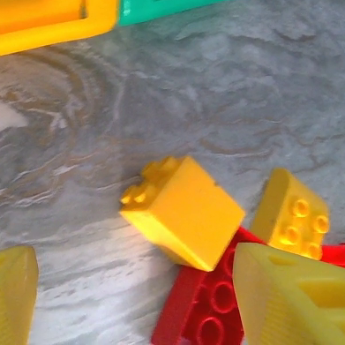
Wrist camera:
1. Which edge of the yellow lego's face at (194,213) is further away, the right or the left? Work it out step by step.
Normal (right, down, forward): x=0.48, y=-0.11, z=-0.87
Result: The right edge.
